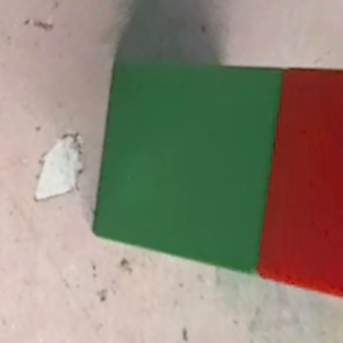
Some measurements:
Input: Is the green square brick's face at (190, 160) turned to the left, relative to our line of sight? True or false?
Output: true
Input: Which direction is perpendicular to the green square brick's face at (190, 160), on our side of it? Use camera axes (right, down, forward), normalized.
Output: [-0.69, -0.08, -0.72]
